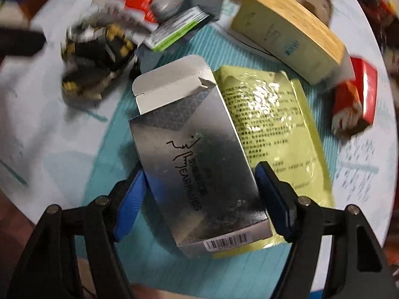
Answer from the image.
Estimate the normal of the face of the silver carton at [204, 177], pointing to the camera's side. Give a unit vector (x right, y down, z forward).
(-0.11, 0.05, -0.99)
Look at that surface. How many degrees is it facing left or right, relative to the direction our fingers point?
6° left
